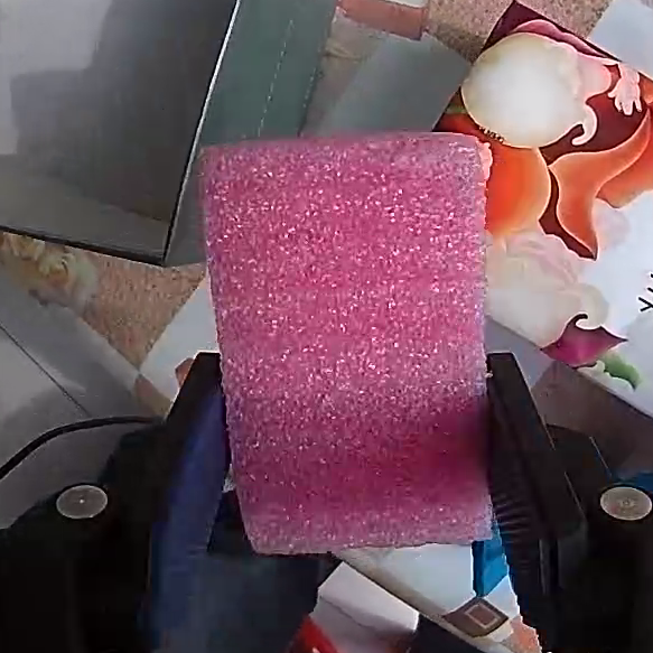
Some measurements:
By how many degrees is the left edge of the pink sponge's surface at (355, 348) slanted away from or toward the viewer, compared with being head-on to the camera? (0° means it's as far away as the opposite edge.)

Away from the viewer by 1°.

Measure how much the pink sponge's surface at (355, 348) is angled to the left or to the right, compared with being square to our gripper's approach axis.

To the left by 1°.

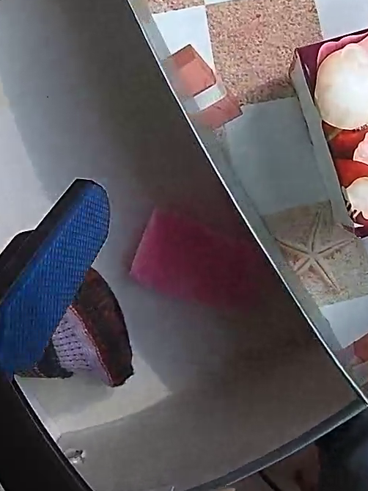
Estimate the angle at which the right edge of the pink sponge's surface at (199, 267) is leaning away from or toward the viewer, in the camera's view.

Toward the viewer by 6°.

